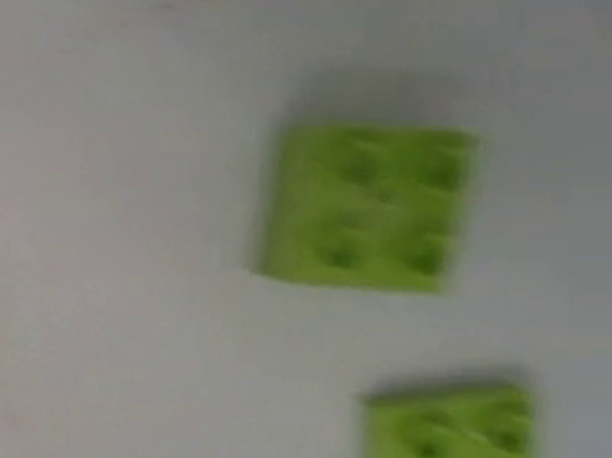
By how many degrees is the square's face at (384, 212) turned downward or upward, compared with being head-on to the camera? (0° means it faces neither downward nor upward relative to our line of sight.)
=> 2 deg down.
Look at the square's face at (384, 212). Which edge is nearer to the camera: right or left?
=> Left.
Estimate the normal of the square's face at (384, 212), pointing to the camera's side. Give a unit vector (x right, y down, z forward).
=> (0.37, 0.04, -0.93)
